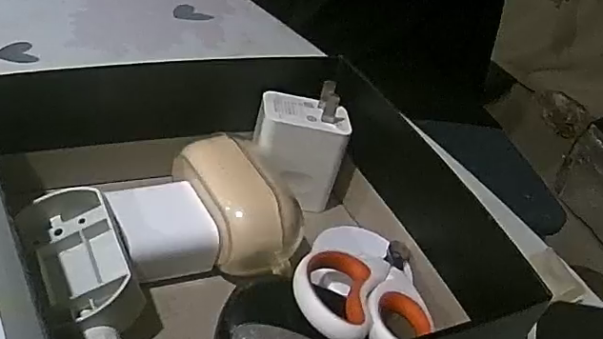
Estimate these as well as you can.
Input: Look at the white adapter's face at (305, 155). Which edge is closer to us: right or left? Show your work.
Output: Normal (right, down, forward): (0.11, 0.57, -0.82)
Result: The left edge.
